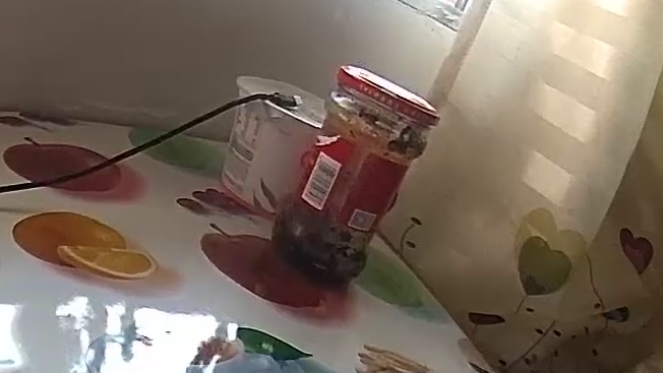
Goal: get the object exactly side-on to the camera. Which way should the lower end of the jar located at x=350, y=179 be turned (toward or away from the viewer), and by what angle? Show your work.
Ends: lower x=306, y=277; upper x=392, y=82
Axis, upper to lower (right, down, forward): (-0.40, 0.88, 0.26)
Result: turn it 14° toward the viewer
